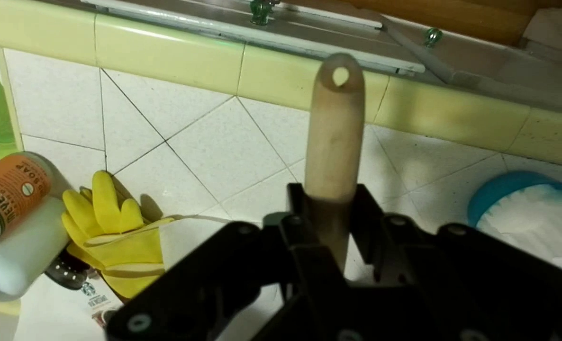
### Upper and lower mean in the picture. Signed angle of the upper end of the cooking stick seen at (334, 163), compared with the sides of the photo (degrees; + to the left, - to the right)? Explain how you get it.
Ends: upper (339, 53); lower (328, 270)
Result: -3

